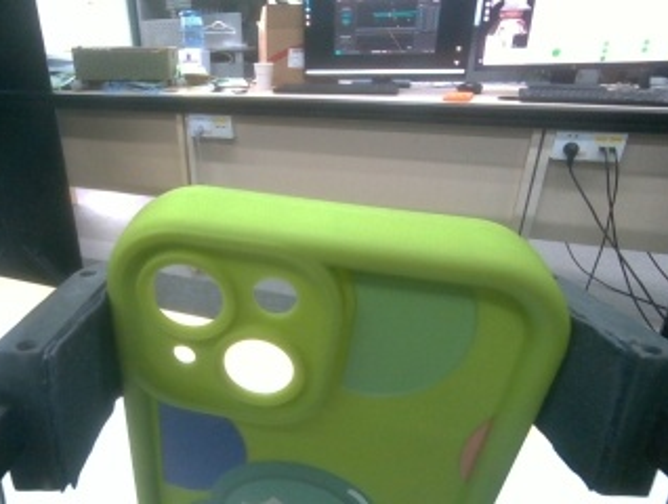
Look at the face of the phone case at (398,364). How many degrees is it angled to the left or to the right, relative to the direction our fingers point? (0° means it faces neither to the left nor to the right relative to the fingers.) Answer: 8 degrees left.
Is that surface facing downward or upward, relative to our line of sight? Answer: Down.
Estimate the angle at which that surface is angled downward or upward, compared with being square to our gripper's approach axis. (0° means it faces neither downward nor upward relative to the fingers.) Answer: 4 degrees down.
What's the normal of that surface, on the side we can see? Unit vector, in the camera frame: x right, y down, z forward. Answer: [0.00, 0.37, -0.93]
